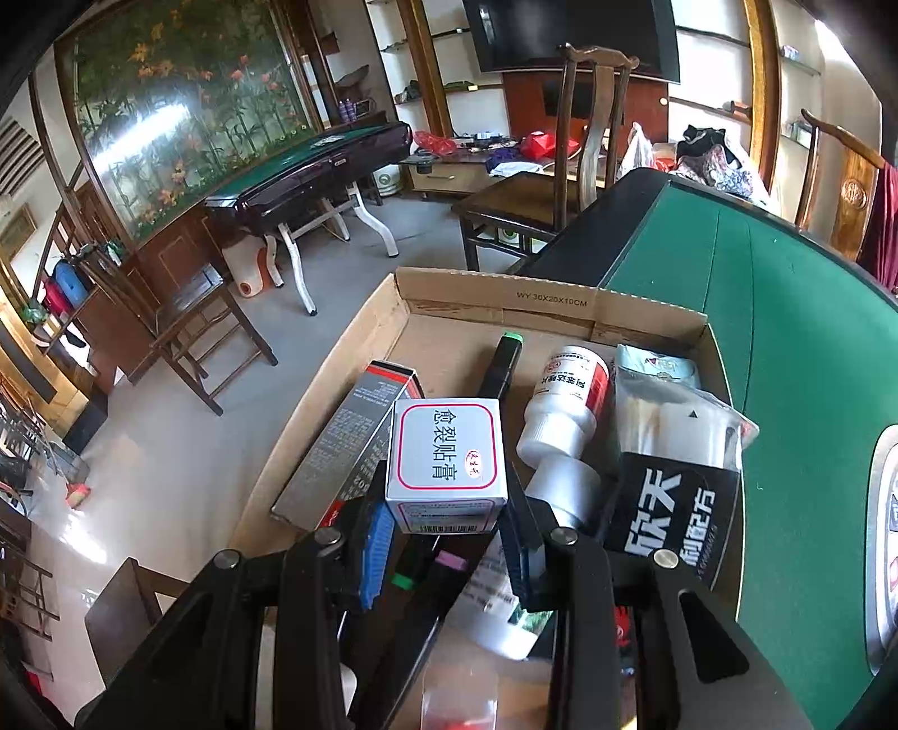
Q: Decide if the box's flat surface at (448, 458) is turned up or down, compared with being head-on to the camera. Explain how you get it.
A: Normal (right, down, forward): x=-0.04, y=-0.66, z=-0.75
Result: Up
